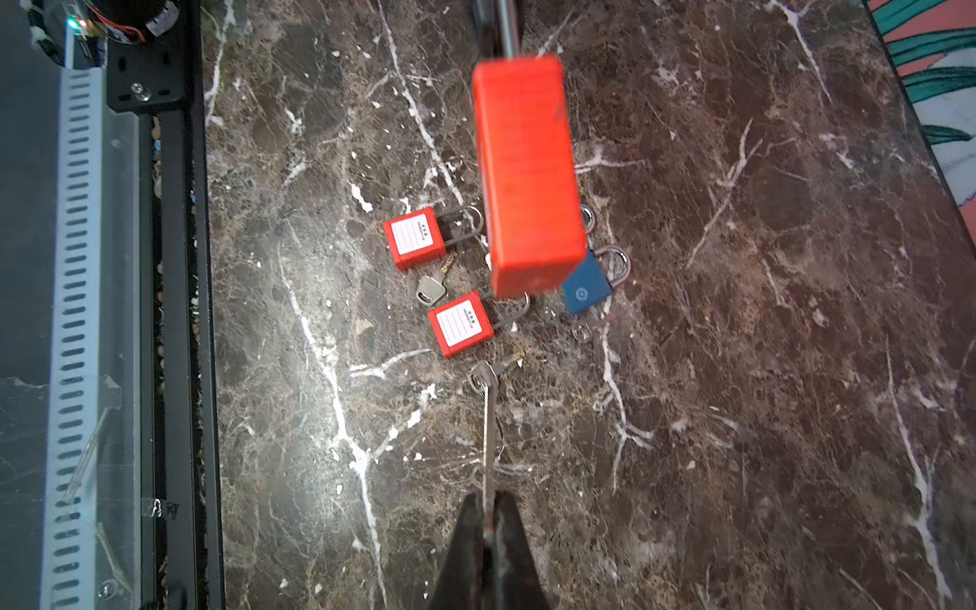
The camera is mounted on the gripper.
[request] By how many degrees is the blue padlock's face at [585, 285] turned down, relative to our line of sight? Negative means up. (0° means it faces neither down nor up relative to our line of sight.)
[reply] -12
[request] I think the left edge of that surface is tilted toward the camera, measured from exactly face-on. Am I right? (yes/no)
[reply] Yes.
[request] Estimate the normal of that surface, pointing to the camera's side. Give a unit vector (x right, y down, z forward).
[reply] [0.08, -0.15, -0.99]
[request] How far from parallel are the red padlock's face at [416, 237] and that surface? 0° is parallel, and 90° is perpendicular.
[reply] 3 degrees.
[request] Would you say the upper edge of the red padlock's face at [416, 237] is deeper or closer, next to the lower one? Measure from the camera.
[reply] Deeper.
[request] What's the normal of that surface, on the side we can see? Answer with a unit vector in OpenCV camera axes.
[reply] [0.06, -0.19, -0.98]
